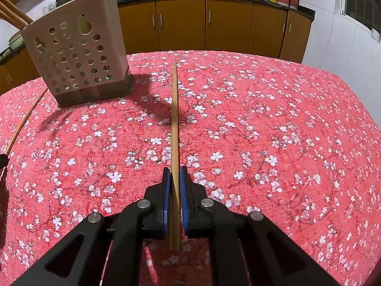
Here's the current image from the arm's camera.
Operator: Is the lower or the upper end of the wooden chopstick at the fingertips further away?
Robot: Upper.
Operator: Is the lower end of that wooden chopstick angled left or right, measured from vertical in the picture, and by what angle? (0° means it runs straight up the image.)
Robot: 0°.
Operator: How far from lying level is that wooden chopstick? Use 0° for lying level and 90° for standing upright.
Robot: 0°.
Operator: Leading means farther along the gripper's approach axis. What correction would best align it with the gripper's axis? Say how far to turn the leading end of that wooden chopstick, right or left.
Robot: 0°.
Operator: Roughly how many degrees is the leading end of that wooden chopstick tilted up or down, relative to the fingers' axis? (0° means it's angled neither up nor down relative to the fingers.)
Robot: Up by 35°.
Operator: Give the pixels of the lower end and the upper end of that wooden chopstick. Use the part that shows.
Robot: 175,250 and 174,60
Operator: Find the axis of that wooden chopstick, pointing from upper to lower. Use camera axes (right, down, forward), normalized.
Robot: (0.06, 0.80, -0.59)
